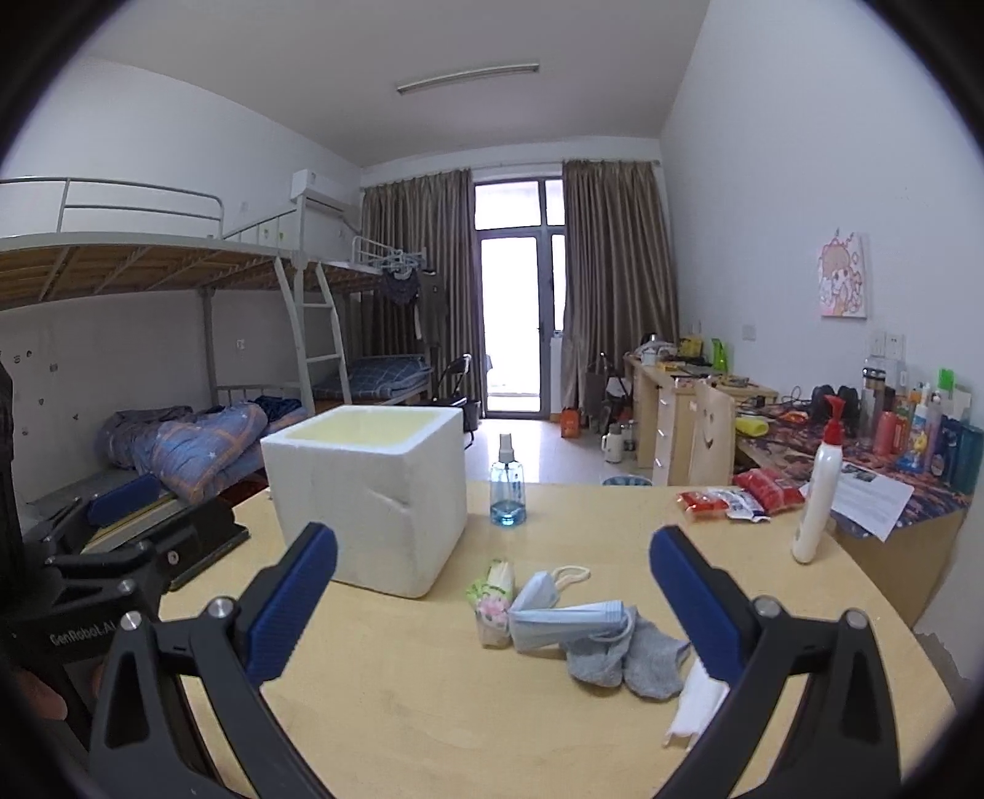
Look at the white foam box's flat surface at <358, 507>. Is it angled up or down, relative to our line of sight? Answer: Down.
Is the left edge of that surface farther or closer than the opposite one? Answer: Farther.
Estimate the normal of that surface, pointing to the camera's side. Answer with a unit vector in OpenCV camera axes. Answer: [-0.19, 0.19, -0.96]
